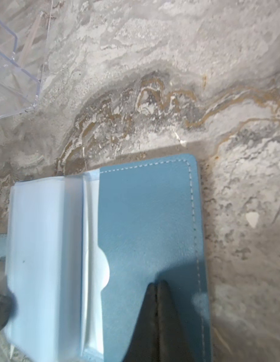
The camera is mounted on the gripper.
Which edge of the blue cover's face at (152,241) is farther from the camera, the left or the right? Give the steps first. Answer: Normal (right, down, forward): (-0.50, -0.08, -0.86)
Result: left
